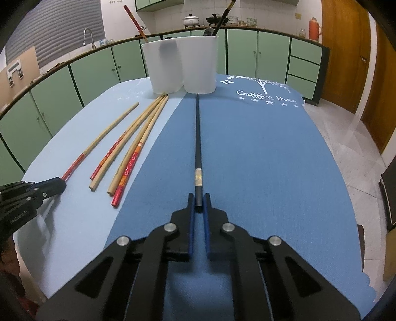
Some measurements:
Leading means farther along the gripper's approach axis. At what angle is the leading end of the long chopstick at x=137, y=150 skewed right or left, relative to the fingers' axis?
5° right.
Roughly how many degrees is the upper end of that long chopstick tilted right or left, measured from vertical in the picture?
27° right.
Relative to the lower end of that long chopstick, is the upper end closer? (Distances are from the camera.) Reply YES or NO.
NO
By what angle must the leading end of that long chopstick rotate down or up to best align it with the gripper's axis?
Turn it 32° down.
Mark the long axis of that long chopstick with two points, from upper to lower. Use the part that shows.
x=168, y=96 and x=113, y=206
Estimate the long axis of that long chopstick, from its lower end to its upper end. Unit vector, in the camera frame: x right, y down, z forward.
[0.08, -0.72, 0.69]
